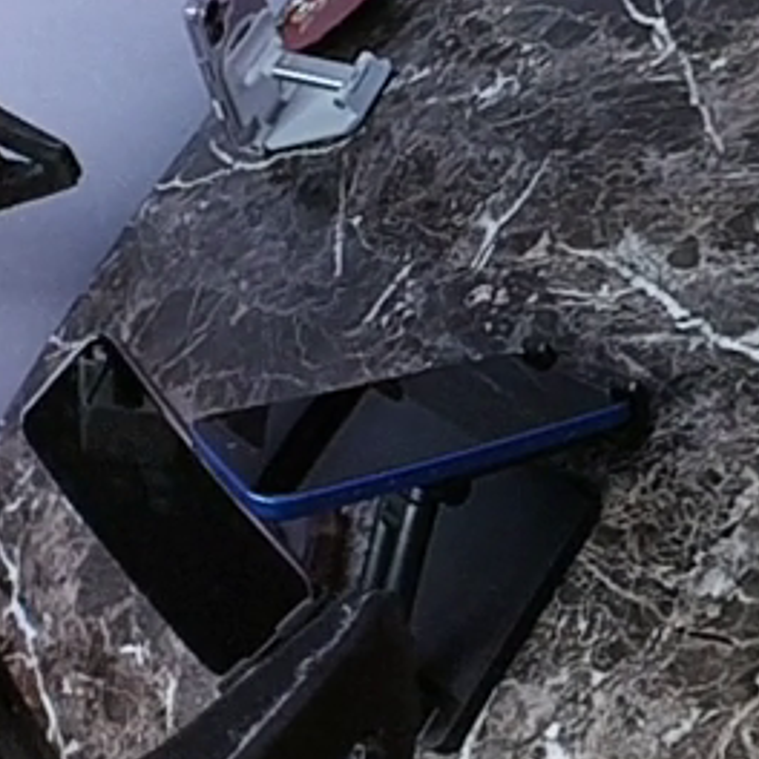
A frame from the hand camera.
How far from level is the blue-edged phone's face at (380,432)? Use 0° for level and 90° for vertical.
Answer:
49°
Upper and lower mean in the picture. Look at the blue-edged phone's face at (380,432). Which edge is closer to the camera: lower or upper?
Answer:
The lower edge
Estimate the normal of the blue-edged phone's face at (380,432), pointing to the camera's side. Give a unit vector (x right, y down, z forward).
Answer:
x=0.01, y=-0.94, z=-0.35
